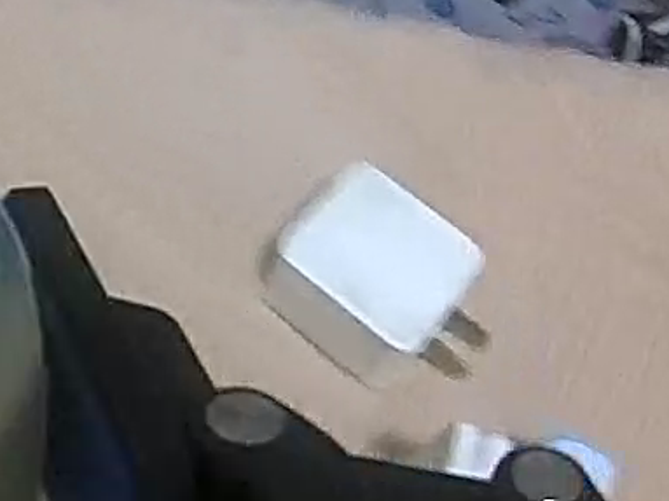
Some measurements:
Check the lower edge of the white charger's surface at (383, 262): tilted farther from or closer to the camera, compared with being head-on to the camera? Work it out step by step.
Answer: Normal (right, down, forward): [0.27, -0.52, -0.81]
Result: Closer.
